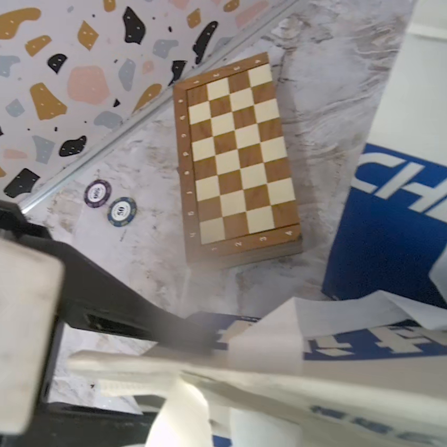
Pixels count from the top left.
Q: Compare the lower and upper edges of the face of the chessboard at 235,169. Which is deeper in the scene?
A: the upper edge
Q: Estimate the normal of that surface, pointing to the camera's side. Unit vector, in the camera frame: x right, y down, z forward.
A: [-0.20, -0.50, -0.84]
